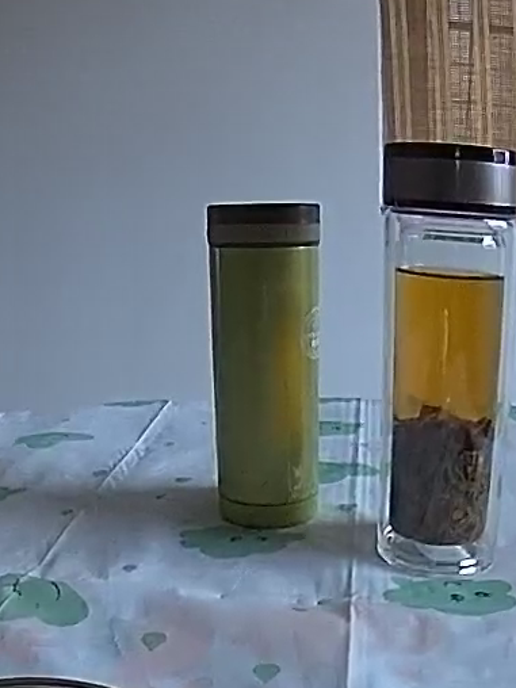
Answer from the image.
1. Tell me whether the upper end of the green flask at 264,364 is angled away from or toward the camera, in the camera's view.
Toward.
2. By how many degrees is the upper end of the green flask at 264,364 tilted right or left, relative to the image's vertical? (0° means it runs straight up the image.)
Right by 2°.
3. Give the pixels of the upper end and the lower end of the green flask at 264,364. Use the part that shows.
269,202 and 258,528
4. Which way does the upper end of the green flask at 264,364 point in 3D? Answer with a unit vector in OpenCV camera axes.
(0.03, -0.98, -0.18)
